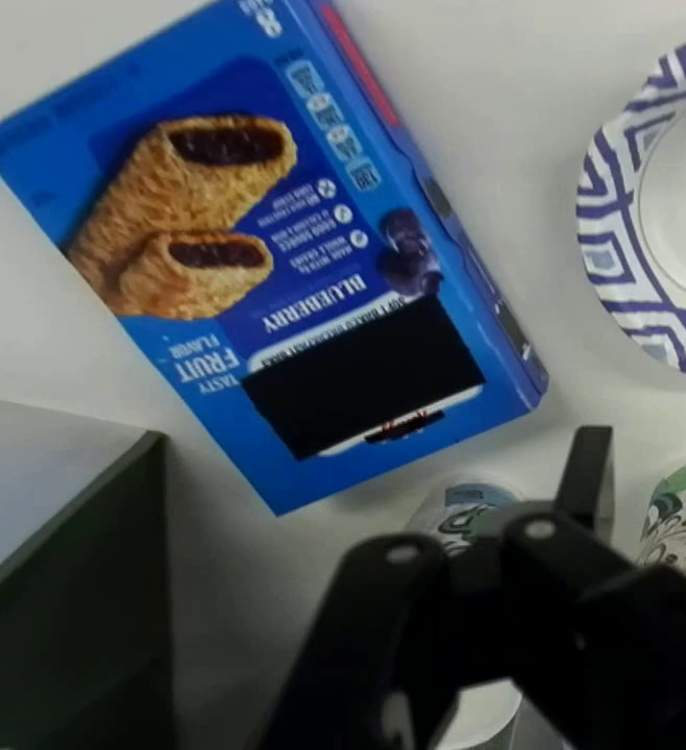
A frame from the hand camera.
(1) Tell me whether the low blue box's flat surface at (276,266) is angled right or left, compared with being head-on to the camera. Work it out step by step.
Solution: Normal (right, down, forward): [-0.35, 0.41, -0.84]
Result: Left
